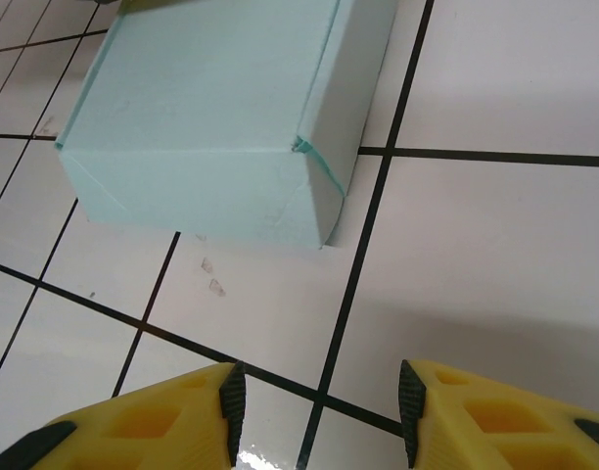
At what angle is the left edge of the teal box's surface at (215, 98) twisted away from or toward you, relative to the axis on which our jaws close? Away from me by 23 degrees.
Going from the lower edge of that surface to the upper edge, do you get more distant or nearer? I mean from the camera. More distant.
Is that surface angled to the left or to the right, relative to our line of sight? To the left.
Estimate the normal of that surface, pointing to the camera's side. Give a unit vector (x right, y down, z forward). (-0.44, -0.34, -0.83)
